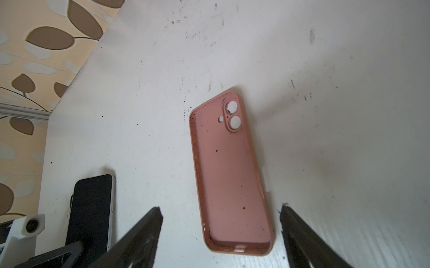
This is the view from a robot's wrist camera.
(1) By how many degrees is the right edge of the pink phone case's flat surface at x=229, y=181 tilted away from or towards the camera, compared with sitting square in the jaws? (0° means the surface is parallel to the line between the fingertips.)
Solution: Towards by 32 degrees.
